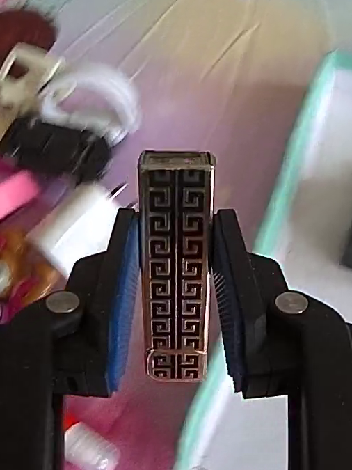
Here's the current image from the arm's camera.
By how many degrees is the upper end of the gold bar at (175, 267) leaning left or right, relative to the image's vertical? 0°
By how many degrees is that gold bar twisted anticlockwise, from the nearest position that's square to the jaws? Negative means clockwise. 1
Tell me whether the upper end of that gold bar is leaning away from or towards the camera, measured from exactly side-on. towards
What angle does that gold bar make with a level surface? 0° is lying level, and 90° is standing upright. 54°
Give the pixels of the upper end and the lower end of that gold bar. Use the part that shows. (173, 152) and (175, 381)
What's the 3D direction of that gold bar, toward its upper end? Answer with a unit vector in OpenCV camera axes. (-0.01, -0.88, -0.48)
